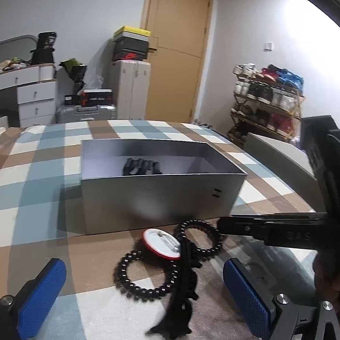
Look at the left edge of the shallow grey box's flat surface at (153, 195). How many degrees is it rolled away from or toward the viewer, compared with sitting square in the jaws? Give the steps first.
Normal (right, down, forward): [0.39, 0.48, -0.79]
Line between the fingertips: [0.99, 0.02, 0.15]
Result: 16 deg toward.
